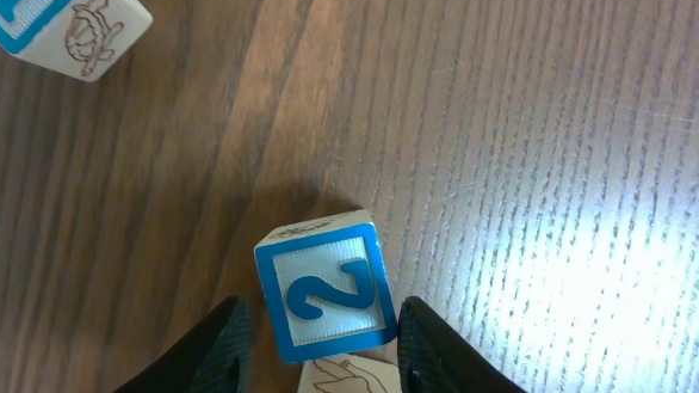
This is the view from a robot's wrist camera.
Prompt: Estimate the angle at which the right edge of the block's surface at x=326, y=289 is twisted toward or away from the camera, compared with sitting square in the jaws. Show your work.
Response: Normal (right, down, forward): x=0.01, y=0.07, z=-1.00
Line between the fingertips: x=1.00, y=0.01, z=0.08
Result: 4 deg toward

